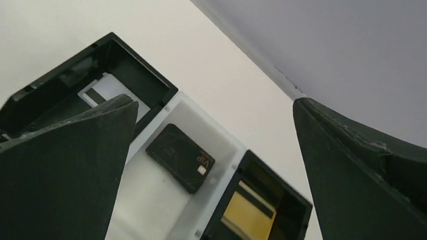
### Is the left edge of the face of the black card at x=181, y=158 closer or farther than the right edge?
closer

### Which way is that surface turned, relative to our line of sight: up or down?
up

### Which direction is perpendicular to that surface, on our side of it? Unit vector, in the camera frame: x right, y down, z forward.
[0.43, -0.32, -0.84]

